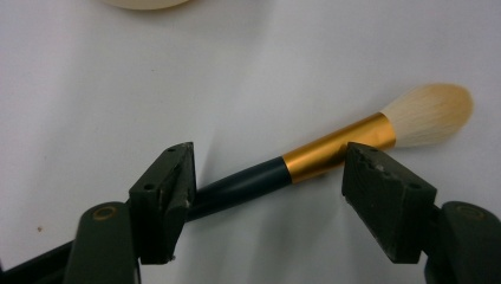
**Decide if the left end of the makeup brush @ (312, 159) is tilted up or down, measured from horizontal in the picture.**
Down.

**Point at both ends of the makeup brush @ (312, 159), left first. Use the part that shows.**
(185, 209) and (469, 96)

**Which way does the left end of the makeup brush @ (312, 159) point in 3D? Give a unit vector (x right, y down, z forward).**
[-0.93, 0.37, 0.04]

